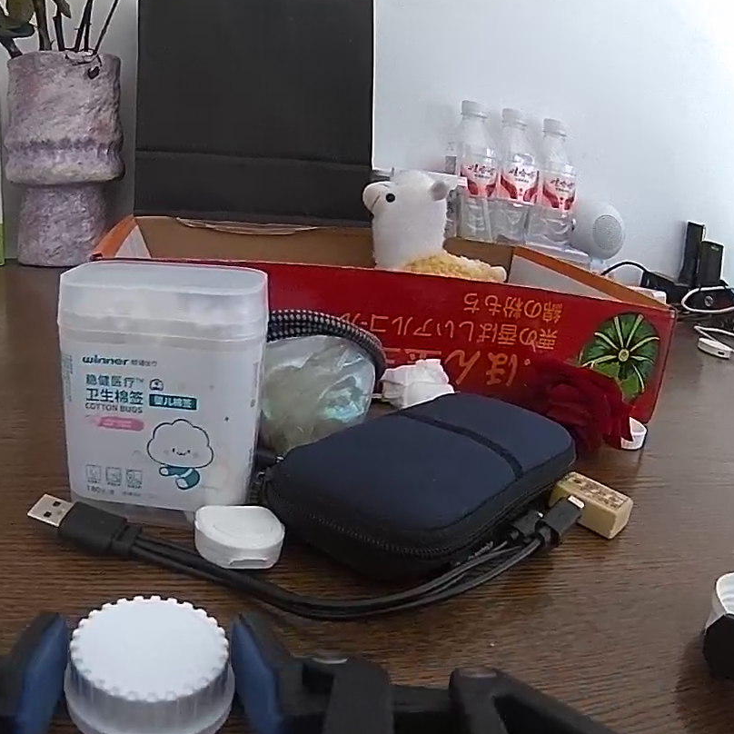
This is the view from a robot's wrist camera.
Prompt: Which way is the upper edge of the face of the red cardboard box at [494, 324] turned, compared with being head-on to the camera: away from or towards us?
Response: Towards.

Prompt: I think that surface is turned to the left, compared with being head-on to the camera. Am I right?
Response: No.

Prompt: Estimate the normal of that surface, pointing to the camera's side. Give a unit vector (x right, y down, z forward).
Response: [0.24, 0.36, -0.90]

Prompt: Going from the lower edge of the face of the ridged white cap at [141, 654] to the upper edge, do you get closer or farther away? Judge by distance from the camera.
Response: Farther away.

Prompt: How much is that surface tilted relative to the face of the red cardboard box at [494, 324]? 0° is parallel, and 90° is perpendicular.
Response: 89°.

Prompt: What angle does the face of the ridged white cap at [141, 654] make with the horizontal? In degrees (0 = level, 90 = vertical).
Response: 4°.

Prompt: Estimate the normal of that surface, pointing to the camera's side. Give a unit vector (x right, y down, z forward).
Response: [0.16, -0.92, -0.35]

